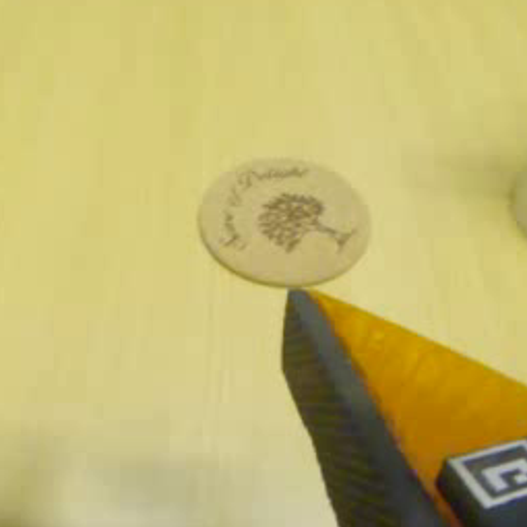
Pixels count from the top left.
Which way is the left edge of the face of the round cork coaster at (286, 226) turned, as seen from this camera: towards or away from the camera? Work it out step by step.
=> Normal (right, down, forward): x=0.12, y=-0.53, z=-0.84
Result: towards the camera
